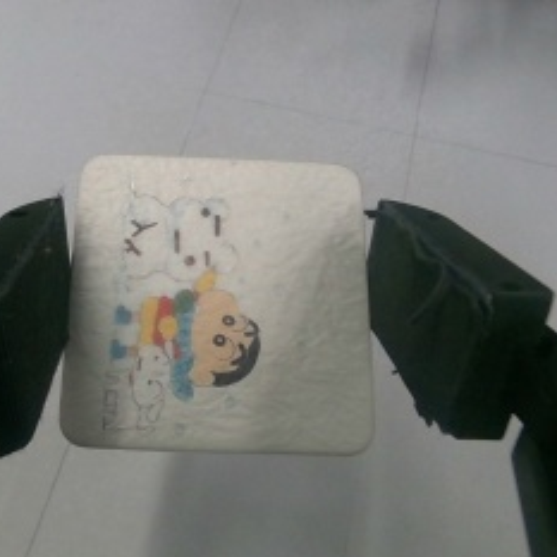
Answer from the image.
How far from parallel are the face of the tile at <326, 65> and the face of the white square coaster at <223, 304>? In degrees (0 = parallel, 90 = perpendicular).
14 degrees.
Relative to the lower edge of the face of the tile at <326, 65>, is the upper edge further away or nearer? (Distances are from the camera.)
Further away.
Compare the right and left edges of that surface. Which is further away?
Right.
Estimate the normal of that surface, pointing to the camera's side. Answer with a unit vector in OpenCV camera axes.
[0.13, -0.44, -0.89]
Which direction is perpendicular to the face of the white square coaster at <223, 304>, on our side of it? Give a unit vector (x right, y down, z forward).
[0.21, -0.22, -0.95]
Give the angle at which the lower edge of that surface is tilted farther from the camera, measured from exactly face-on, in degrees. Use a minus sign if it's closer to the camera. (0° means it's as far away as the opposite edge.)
-10
